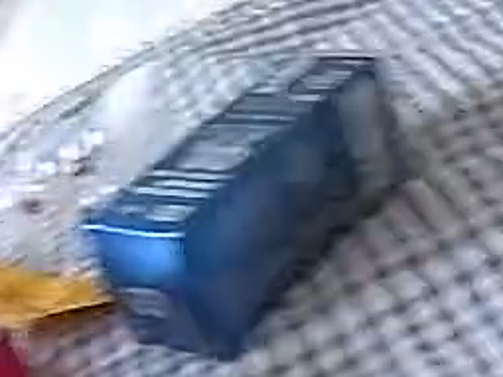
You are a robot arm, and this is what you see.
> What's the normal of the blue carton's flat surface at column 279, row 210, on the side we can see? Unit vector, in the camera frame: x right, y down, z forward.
[0.63, 0.03, -0.78]
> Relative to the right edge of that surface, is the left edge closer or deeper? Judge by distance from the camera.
closer
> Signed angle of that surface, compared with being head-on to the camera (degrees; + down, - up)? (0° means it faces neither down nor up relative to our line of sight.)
3
